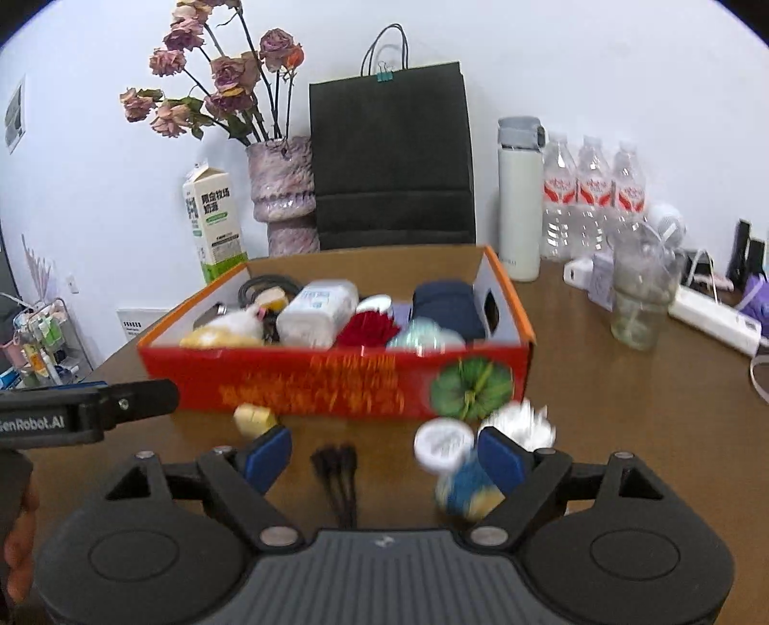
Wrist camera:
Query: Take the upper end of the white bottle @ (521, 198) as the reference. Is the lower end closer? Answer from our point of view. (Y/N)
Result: N
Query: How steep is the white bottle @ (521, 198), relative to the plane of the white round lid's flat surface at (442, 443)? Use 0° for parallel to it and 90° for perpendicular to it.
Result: 86 degrees
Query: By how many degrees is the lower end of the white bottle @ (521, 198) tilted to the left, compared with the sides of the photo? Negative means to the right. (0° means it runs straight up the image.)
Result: -1
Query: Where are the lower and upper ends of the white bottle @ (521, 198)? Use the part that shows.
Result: (519, 280) and (517, 116)
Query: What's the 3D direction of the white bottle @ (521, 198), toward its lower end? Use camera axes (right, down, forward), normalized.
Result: x=0.11, y=0.90, z=0.43
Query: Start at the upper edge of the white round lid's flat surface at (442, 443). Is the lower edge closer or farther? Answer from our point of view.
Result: Closer
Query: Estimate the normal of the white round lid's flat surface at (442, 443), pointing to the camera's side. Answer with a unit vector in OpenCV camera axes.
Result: x=-0.13, y=-0.86, z=-0.49
